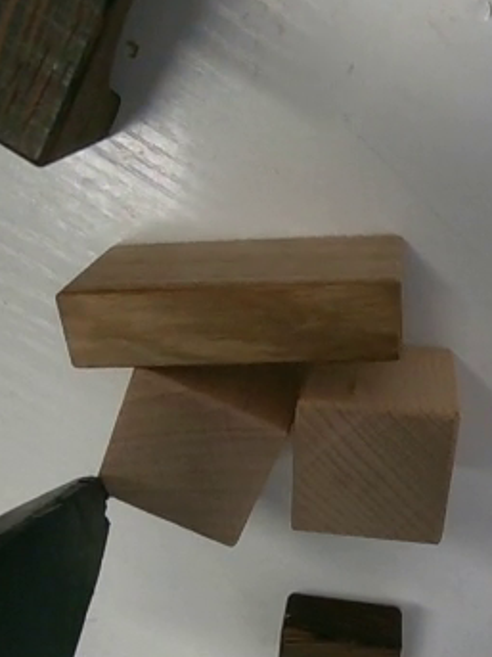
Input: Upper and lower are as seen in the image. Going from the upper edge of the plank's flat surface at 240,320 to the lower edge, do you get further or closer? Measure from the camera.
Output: Further
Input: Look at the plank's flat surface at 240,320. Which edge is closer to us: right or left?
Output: Right
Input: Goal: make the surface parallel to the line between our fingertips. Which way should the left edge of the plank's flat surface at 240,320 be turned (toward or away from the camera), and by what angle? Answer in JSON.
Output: {"turn": "toward", "degrees": 3}
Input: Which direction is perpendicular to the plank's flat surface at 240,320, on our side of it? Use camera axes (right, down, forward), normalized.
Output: (-0.19, 0.34, -0.92)
